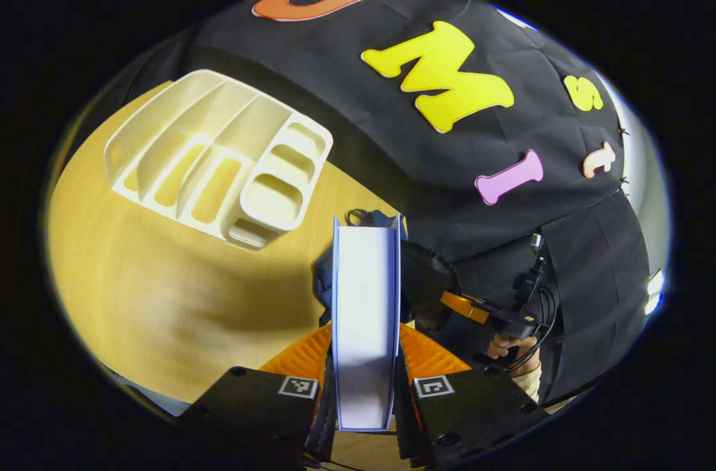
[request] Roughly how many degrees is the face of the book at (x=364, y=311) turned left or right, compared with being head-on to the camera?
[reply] 2° right
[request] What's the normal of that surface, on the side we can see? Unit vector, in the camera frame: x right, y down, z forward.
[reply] (0.00, -0.27, -0.96)
